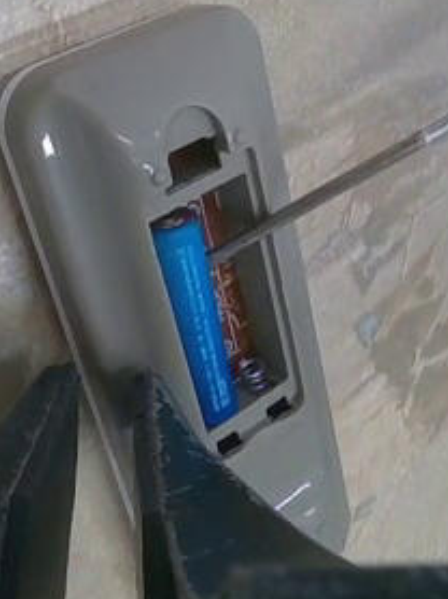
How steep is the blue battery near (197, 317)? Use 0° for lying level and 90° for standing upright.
1 degree
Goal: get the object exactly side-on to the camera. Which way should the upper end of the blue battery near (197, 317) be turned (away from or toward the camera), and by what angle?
turn it 32 degrees away from the camera
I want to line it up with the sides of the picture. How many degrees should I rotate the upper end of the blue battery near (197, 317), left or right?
turn it 13 degrees right
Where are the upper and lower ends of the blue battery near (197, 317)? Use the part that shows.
(173, 210) and (222, 425)
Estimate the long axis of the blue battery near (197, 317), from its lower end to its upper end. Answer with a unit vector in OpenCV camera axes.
[-0.18, -0.85, -0.50]
